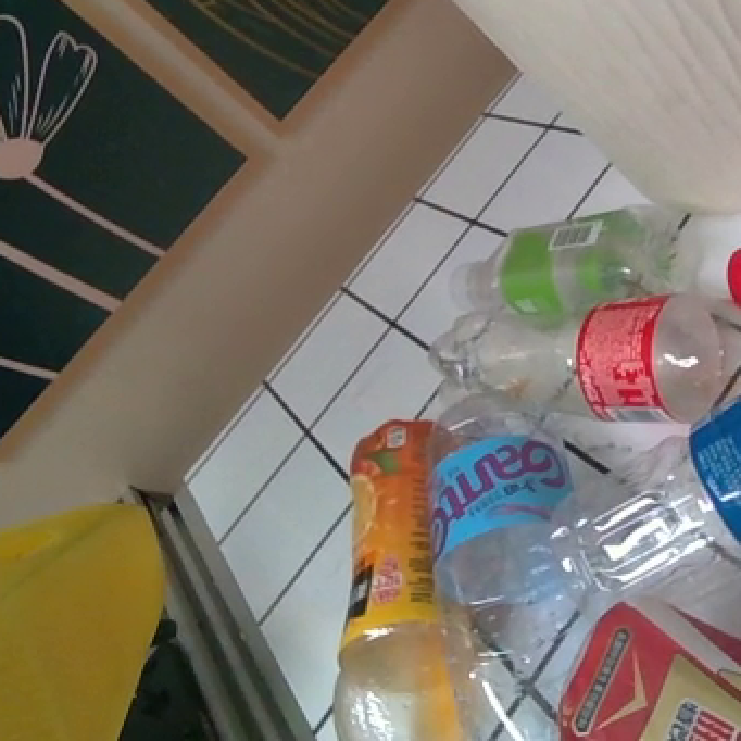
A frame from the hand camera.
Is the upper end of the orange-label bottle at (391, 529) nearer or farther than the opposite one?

Farther.

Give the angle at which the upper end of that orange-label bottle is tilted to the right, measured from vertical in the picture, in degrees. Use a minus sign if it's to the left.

0

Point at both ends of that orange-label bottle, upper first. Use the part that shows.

(391, 422) and (391, 643)

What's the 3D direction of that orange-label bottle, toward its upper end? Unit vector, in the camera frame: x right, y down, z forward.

[0.01, -0.72, 0.69]

